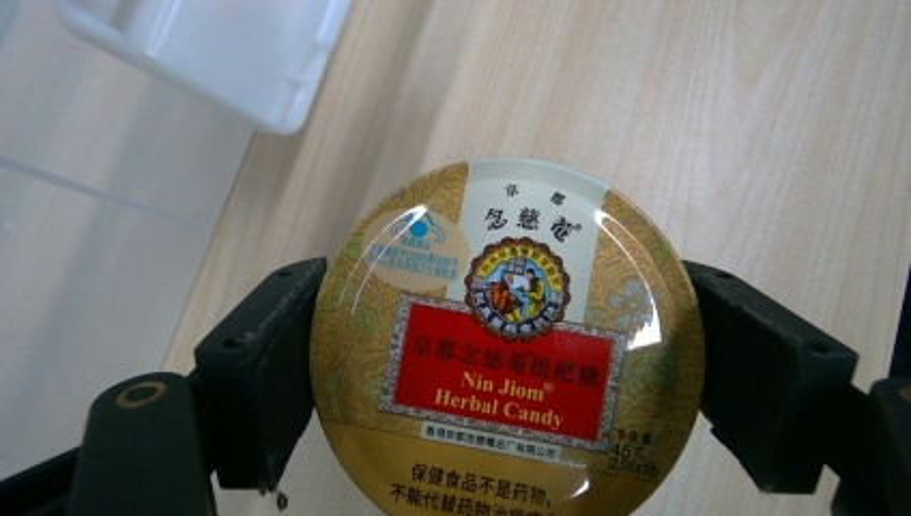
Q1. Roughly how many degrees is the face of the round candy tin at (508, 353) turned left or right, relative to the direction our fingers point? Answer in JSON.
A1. {"direction": "left", "degrees": 3}

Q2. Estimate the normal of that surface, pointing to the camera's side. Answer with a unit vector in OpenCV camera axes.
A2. [-0.04, -0.06, -1.00]

